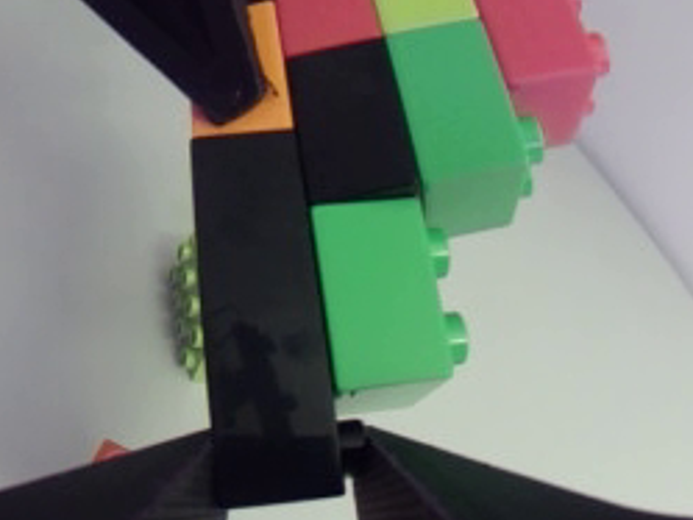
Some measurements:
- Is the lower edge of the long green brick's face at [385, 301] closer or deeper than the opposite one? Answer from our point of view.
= closer
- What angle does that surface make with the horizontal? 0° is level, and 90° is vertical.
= 33 degrees
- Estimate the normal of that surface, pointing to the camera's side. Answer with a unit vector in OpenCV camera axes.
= (0.07, -0.37, -0.93)
